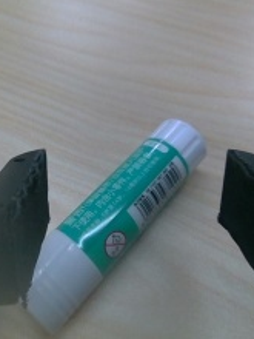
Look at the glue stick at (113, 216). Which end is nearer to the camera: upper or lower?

lower

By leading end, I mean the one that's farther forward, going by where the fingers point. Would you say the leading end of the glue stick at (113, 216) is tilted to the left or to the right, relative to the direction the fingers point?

right

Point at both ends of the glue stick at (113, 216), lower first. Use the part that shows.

(29, 313) and (191, 126)

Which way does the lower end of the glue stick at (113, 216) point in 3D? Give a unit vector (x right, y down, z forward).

[-0.62, 0.67, -0.41]

